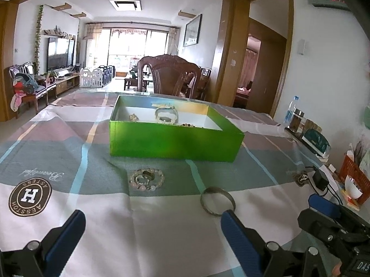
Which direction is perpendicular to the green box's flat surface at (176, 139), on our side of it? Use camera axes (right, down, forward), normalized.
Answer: x=0.26, y=0.49, z=-0.83
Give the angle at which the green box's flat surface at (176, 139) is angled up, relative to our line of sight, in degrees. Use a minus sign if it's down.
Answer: -30
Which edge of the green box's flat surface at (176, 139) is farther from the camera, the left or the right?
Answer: the right edge
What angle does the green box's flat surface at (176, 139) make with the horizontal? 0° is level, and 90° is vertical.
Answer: 89°
